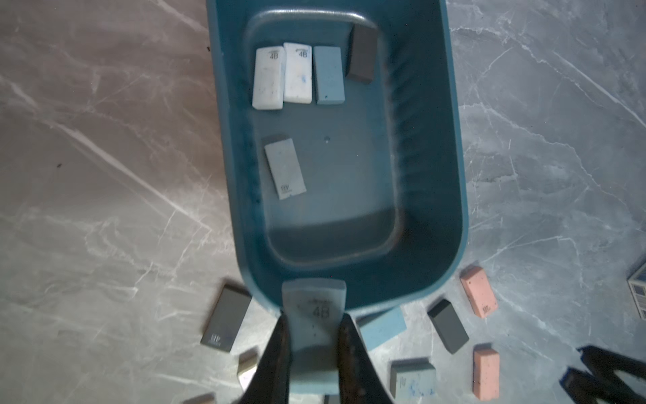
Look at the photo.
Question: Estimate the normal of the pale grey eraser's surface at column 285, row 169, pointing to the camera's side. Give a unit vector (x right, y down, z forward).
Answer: x=0.23, y=0.01, z=-0.97

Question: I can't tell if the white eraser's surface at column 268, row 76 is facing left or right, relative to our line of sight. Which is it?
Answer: left

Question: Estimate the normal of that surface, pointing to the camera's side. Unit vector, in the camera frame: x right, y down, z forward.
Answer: x=-0.18, y=0.02, z=-0.98

